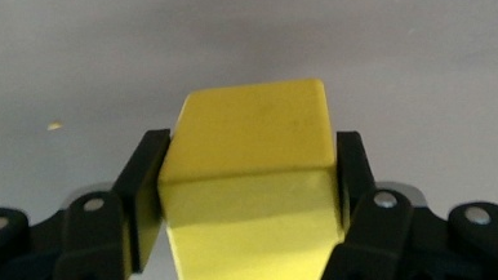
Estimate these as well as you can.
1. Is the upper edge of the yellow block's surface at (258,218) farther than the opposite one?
No
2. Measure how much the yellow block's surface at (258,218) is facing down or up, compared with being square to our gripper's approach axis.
Down by 7 deg
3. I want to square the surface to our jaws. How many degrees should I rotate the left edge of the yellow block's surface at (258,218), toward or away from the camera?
Turn it toward the camera by 1 deg
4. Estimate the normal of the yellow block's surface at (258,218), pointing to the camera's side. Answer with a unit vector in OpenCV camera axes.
(-0.07, 0.53, -0.85)
